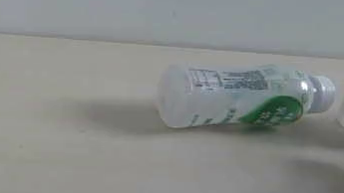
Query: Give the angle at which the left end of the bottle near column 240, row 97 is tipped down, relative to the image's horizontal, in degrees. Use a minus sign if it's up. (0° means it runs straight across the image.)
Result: 2
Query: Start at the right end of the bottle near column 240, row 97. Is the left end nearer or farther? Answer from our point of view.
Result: nearer
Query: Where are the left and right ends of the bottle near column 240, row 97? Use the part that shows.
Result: column 158, row 99 and column 335, row 94
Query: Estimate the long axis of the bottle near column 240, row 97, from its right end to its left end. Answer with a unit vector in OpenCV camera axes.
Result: [-0.89, 0.01, -0.45]
